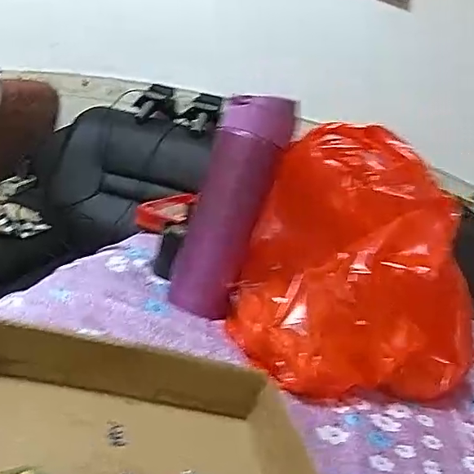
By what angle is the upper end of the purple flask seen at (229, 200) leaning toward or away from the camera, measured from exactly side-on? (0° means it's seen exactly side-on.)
1 degree toward
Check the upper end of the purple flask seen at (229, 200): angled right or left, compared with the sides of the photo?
Right
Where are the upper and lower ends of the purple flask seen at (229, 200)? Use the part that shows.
(266, 90) and (191, 312)
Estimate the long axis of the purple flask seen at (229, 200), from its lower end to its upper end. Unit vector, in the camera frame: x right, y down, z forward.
(0.33, -0.94, -0.08)
